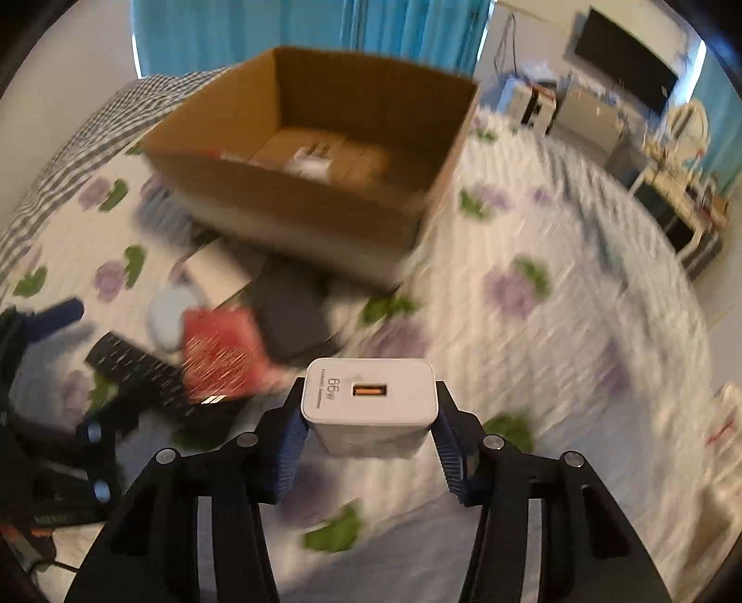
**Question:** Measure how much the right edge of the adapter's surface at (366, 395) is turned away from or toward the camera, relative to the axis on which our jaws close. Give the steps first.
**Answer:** Normal (right, down, forward): (-0.04, -0.70, -0.71)
Line between the fingertips: (1.00, 0.00, 0.00)
Result: 2 deg toward the camera

